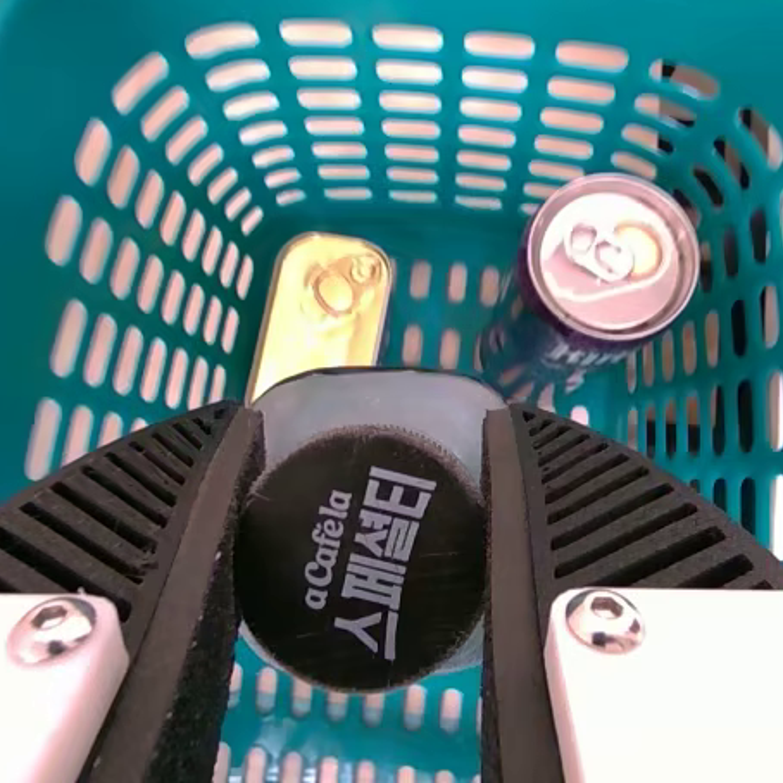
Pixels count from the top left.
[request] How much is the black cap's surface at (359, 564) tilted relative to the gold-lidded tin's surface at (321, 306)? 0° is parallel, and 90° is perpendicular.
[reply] 11 deg
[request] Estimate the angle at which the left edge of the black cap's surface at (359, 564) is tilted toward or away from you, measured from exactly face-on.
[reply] Away from me by 7 deg
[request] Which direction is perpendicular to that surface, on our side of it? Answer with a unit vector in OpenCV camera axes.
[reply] x=-0.07, y=0.04, z=-1.00
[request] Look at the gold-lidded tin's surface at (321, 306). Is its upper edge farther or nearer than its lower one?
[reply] Farther
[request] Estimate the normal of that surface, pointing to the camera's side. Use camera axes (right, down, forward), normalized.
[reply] x=-0.06, y=-0.16, z=-0.99
